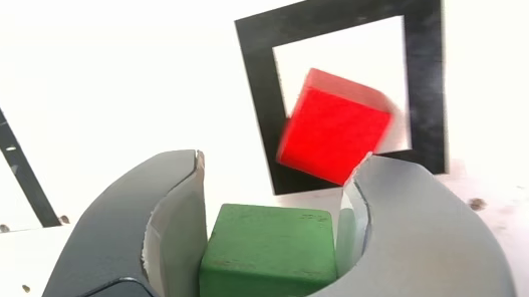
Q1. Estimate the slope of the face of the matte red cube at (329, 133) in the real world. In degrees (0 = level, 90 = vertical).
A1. 0 degrees

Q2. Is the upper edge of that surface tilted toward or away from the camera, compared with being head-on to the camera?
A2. toward the camera

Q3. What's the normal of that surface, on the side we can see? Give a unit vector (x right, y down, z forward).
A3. [-0.11, 0.39, -0.91]

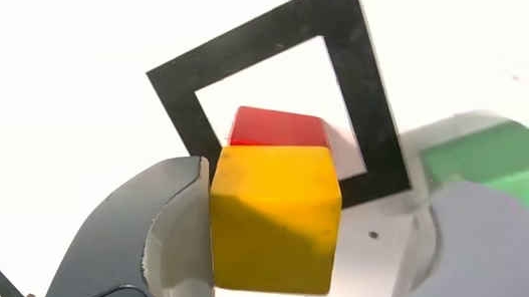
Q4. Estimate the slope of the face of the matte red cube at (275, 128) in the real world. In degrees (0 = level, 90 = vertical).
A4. 90 degrees

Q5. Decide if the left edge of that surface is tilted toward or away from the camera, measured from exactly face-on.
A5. toward the camera

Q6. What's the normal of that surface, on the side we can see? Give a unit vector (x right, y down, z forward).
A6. [0.16, -0.90, -0.41]

